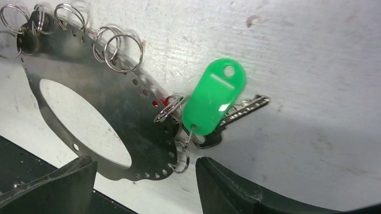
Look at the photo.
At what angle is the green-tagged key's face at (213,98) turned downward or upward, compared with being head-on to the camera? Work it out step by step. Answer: Normal (right, down, forward): [-0.37, 0.27, -0.89]
Result: Down by 14 degrees.
